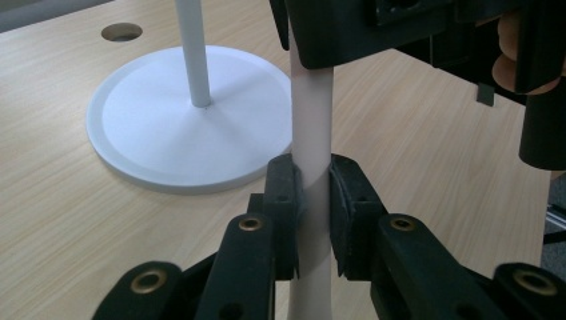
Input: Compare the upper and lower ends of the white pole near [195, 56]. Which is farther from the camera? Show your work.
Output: Ends: upper [187, 0]; lower [202, 106]
Axis, lower to upper (right, down, forward): (0.11, -0.60, -0.79)
Result: lower
